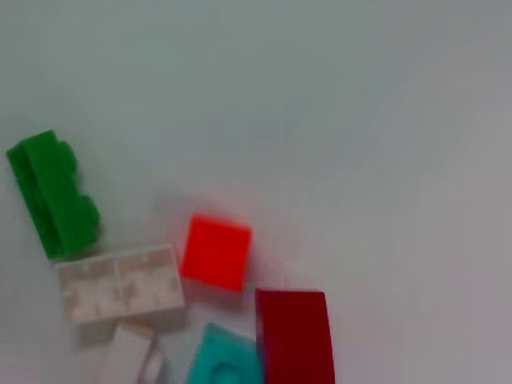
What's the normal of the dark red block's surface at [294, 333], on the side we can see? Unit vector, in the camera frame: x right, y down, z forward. (0.21, -0.21, -0.96)
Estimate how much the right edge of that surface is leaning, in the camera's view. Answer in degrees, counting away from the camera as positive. 14
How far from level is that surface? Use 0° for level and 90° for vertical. 21°
